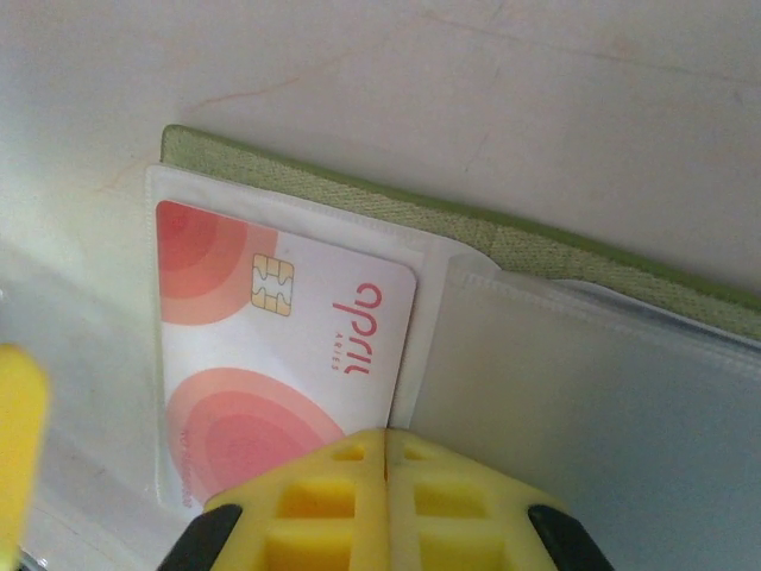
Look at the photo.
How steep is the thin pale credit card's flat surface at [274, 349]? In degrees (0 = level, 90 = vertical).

2°

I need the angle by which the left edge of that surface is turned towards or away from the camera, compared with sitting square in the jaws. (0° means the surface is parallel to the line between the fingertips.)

25° away from the camera

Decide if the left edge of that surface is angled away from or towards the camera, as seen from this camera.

away from the camera

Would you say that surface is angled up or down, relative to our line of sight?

down

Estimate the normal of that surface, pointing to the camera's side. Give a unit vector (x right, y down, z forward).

x=-0.42, y=0.32, z=-0.85

